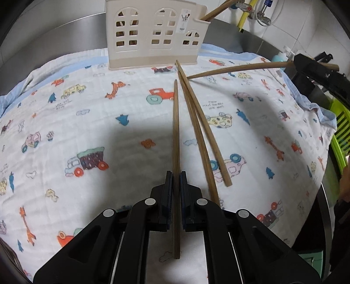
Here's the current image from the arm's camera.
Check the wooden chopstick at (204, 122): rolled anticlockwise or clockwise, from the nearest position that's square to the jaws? anticlockwise
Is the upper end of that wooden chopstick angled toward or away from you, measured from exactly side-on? away
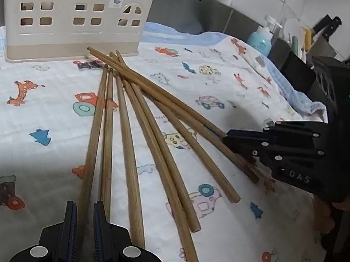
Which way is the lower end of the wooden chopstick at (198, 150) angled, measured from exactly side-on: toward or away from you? toward
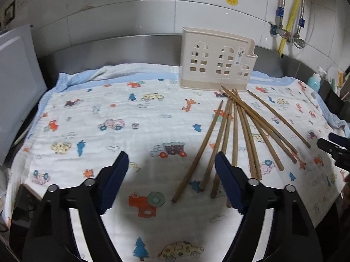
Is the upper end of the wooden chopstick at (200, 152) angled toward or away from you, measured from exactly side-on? away
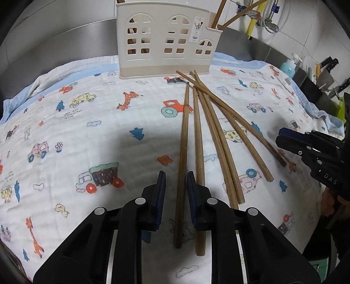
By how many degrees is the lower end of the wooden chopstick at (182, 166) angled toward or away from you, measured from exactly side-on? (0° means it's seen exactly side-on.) toward by 36°
